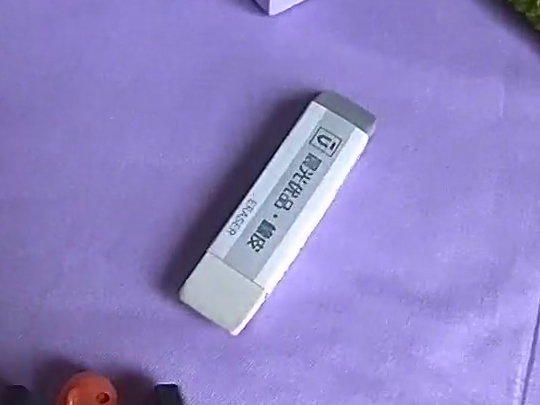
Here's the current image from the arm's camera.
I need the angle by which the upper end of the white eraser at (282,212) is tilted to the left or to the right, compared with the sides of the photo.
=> 32 degrees right.
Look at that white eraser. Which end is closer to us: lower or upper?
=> Lower.
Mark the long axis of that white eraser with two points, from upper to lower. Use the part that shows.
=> (351,99) and (209,323)
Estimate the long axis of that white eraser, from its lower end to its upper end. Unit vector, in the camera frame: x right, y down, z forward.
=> [0.52, -0.79, 0.33]
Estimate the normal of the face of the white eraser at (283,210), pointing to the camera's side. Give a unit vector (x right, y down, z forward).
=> [0.10, -0.33, -0.94]
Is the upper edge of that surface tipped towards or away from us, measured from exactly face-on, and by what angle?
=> 19 degrees away.
